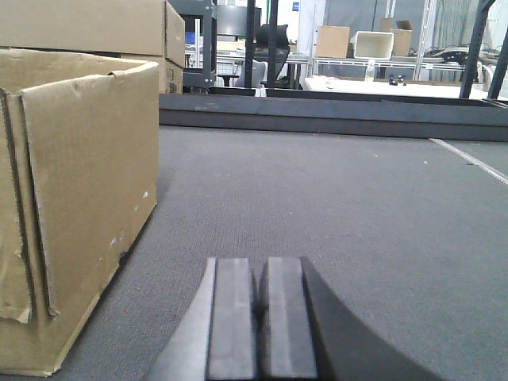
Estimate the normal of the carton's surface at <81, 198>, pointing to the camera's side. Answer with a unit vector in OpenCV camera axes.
x=1.00, y=0.09, z=0.02
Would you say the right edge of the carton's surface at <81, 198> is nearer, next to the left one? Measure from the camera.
No
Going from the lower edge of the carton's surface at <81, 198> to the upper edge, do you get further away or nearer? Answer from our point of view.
Nearer
